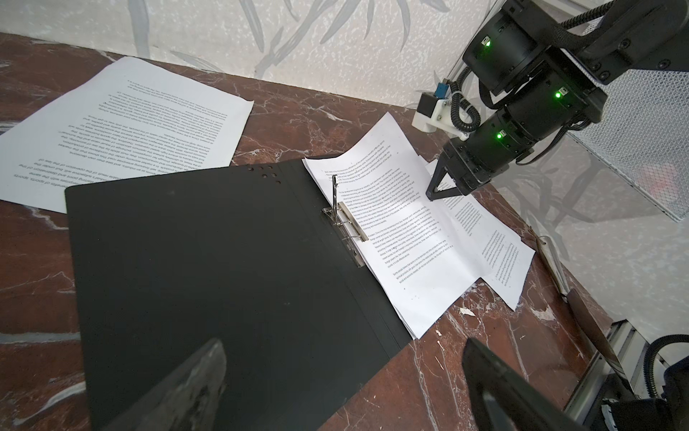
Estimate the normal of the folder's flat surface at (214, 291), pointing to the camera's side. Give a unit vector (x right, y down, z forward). (0.38, -0.61, -0.69)
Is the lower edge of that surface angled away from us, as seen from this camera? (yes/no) No.
